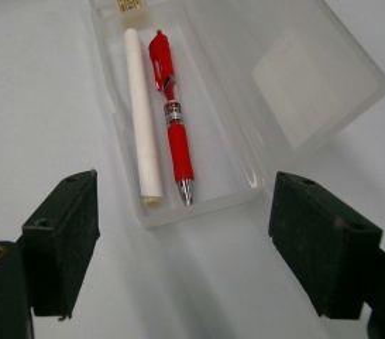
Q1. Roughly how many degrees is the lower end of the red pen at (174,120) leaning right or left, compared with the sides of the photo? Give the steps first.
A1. Ends: lower (189,204); upper (156,30)
Result: 11 deg right

